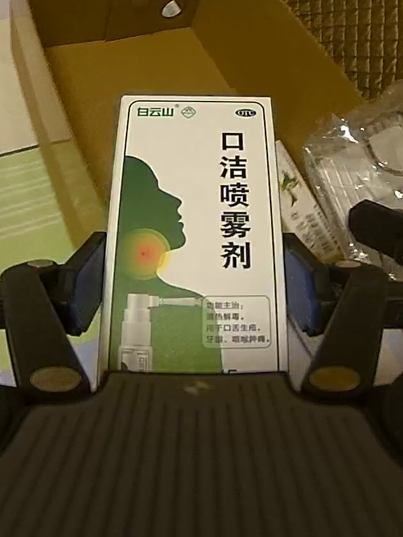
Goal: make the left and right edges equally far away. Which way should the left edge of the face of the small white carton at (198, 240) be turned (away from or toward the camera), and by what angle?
0 deg.
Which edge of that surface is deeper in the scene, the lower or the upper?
The upper edge.
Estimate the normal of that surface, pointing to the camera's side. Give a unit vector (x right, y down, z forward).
(0.01, -0.25, -0.97)
